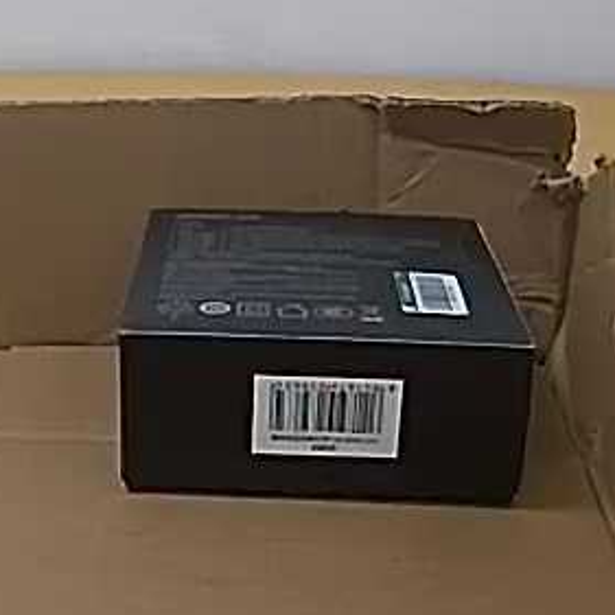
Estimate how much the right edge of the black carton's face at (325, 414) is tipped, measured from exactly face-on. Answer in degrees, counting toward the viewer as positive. -2
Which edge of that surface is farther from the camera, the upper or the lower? lower
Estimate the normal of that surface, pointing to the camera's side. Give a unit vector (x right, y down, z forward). [0.02, 0.36, -0.93]
